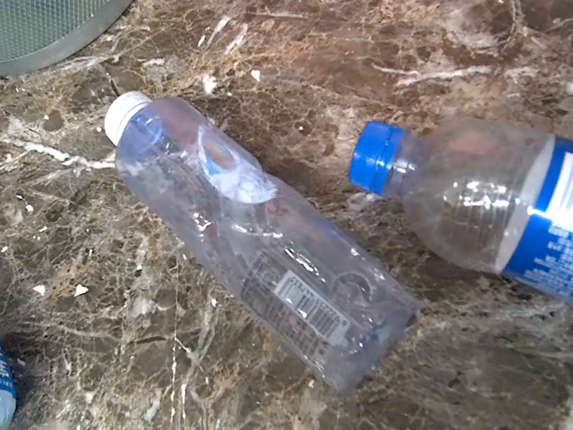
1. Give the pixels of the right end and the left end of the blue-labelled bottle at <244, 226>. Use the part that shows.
<383, 358> and <114, 102>
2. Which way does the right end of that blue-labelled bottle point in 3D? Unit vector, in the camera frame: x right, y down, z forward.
(0.72, 0.61, -0.33)
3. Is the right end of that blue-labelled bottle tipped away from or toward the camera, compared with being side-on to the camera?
toward the camera
